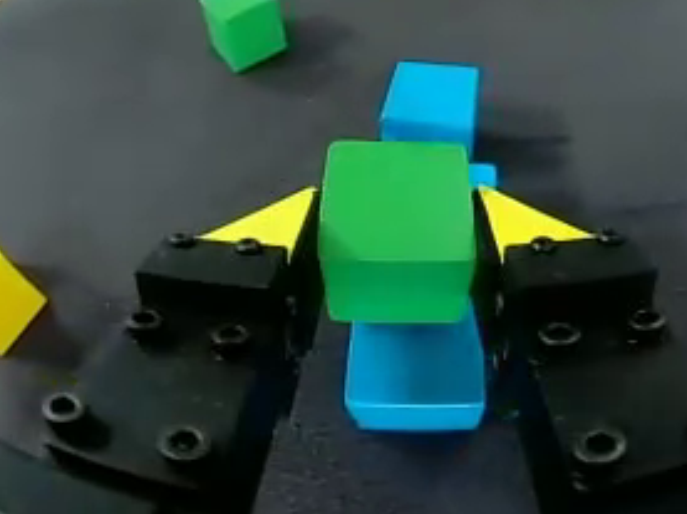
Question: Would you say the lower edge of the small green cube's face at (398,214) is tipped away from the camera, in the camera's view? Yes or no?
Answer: no

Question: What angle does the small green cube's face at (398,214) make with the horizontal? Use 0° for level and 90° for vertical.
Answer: 3 degrees

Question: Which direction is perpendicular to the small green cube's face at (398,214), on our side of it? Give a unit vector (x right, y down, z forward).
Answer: x=-0.09, y=-0.50, z=-0.86

